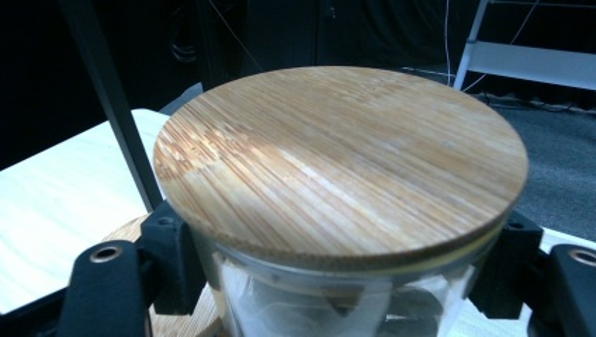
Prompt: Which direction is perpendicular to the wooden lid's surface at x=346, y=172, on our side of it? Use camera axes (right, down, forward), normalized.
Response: (-0.04, -0.78, -0.62)

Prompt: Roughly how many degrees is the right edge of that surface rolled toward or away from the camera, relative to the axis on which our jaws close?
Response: toward the camera by 3 degrees

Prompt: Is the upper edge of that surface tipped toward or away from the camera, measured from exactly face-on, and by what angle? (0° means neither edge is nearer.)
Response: away from the camera by 51 degrees

